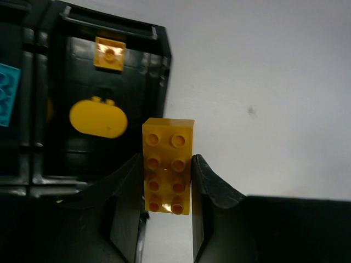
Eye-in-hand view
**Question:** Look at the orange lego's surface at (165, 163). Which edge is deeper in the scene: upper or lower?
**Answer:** lower

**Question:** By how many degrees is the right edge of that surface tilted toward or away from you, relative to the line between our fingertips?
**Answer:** toward by 5°

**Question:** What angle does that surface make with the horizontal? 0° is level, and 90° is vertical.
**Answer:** 23°

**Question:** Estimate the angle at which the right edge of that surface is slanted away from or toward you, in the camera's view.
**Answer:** toward by 8°

